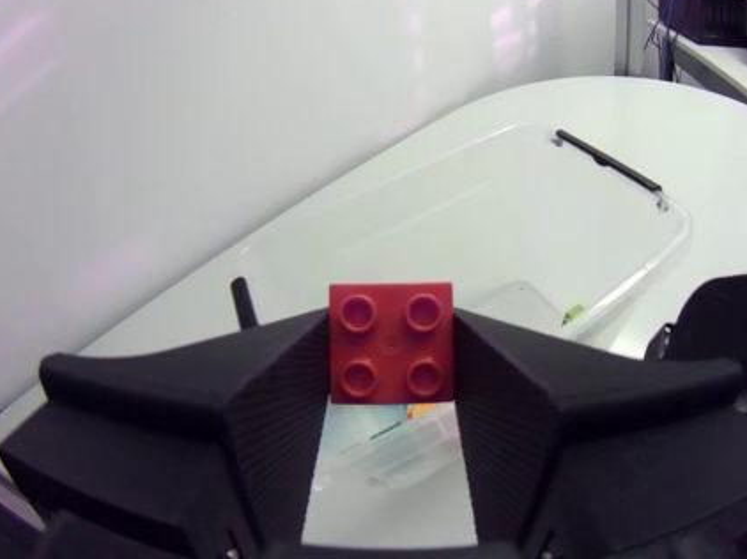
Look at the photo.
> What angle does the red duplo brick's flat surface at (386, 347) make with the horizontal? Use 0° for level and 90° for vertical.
39°.
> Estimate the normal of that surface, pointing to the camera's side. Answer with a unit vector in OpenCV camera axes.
x=-0.03, y=-0.07, z=-1.00
